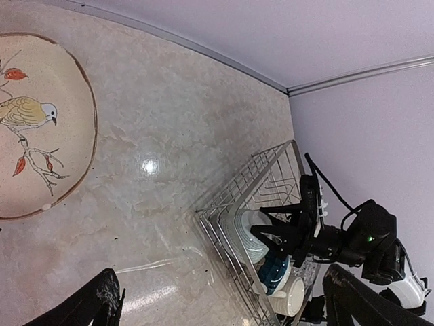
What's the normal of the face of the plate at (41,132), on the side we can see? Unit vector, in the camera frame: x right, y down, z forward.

x=0.79, y=-0.10, z=-0.61

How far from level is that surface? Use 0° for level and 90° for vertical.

4 degrees

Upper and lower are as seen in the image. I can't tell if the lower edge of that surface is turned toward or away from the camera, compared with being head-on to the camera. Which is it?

toward the camera

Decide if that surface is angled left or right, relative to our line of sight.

right

